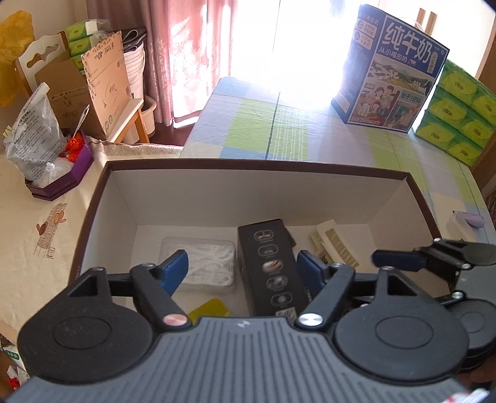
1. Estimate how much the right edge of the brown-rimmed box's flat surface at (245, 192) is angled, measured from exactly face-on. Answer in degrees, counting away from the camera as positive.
6
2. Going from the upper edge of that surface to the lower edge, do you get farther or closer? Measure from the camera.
farther
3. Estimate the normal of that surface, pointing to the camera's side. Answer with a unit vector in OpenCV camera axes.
(0.07, 0.80, -0.60)
